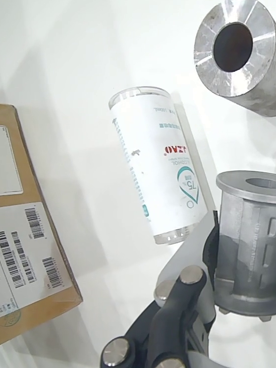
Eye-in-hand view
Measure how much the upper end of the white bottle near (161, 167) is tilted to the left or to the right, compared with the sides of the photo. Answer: left by 20°
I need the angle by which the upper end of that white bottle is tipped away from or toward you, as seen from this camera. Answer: away by 8°
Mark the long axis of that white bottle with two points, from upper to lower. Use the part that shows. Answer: (132, 87) and (187, 238)
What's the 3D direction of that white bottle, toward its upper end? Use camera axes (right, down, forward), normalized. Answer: x=-0.32, y=-0.94, z=0.09
